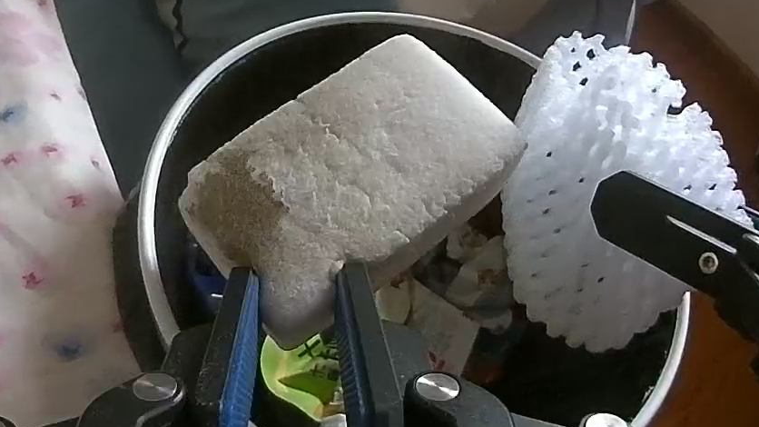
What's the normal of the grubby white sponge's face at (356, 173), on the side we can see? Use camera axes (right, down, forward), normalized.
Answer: (0.10, -0.38, -0.92)
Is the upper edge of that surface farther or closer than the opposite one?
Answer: farther
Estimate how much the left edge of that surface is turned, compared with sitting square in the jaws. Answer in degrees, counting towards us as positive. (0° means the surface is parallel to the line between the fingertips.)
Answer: -3
